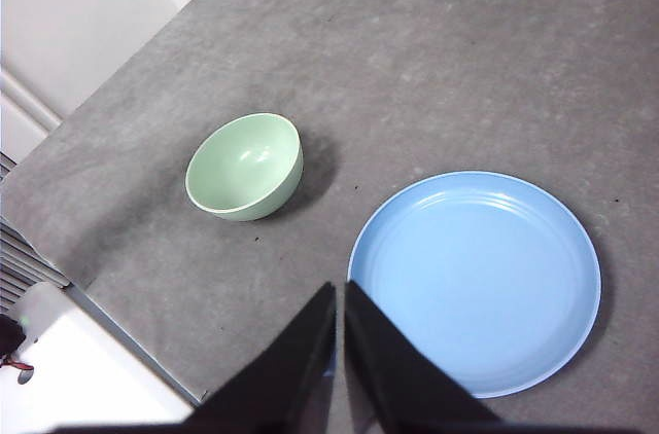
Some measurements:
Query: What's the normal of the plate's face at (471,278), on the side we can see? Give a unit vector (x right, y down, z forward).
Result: x=-0.28, y=-0.48, z=-0.83
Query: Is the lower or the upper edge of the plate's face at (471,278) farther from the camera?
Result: Upper
